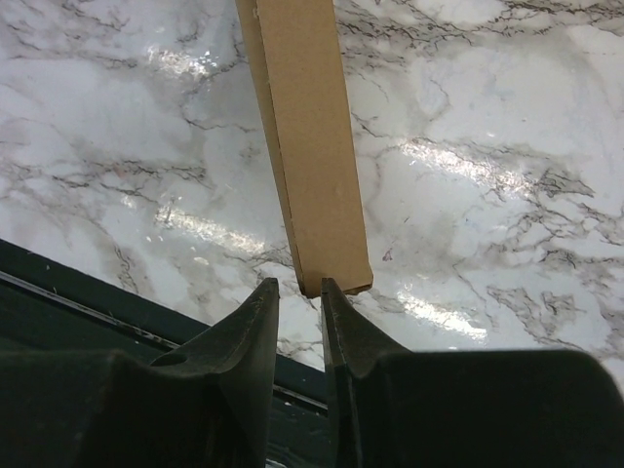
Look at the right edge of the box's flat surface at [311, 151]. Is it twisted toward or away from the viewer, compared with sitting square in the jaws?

away from the viewer

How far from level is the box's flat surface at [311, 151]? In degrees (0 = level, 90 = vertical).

13°

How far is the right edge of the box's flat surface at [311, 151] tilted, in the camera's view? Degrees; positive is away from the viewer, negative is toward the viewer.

9

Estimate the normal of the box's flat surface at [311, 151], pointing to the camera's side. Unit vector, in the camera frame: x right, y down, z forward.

(0.15, 0.16, -0.97)

